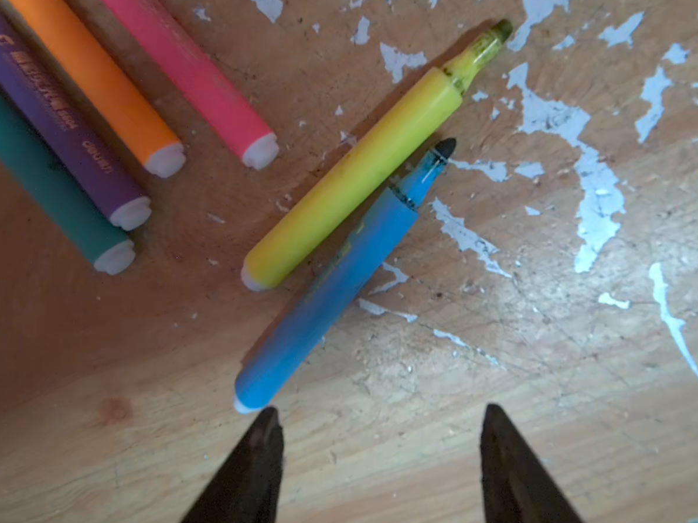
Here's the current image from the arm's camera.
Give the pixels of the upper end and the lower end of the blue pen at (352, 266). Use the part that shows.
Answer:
(452, 137) and (239, 411)
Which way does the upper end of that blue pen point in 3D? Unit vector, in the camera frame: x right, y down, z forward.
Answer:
(0.61, -0.73, -0.31)
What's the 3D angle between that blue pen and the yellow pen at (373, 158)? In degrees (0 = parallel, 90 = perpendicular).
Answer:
9°.
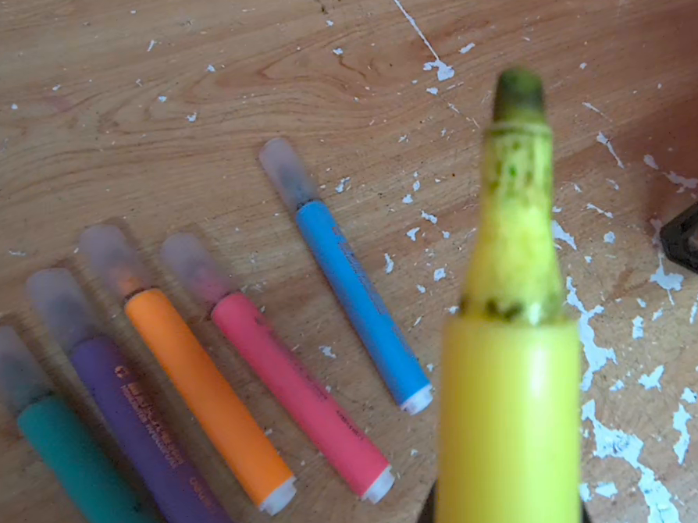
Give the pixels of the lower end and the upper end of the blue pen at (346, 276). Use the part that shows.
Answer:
(423, 409) and (268, 141)
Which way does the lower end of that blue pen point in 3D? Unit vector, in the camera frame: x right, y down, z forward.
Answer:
(0.50, 0.80, -0.33)
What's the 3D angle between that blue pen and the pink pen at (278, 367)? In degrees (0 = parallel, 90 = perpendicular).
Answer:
11°.
